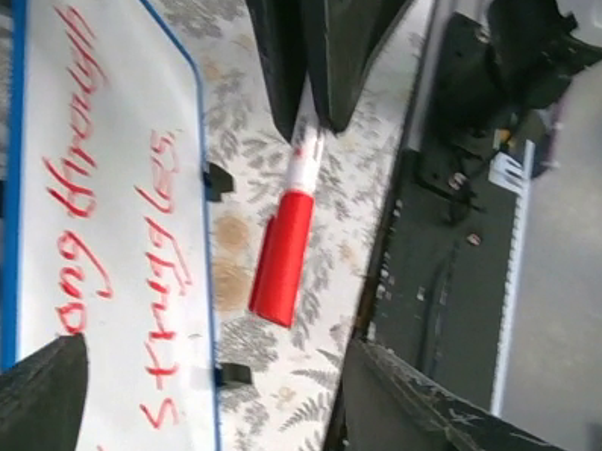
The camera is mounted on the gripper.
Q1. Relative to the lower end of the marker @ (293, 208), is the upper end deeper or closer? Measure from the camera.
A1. deeper

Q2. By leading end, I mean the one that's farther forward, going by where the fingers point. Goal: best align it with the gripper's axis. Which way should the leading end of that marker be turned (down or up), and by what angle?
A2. turn it 22° down

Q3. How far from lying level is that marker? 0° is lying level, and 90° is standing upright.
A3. 3°

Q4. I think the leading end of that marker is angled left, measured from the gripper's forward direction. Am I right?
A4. no

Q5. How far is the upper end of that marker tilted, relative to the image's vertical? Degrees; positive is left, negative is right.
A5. -13

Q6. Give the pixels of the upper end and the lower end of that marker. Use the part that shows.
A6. (320, 89) and (268, 323)

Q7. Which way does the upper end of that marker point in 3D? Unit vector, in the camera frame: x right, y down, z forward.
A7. [0.19, -0.90, 0.40]

